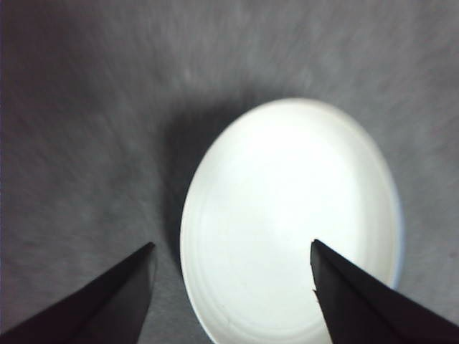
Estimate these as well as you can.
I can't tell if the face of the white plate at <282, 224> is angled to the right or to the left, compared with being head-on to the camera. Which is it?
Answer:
right
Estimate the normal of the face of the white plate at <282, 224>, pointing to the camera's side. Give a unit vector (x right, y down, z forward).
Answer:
(0.37, -0.09, -0.92)
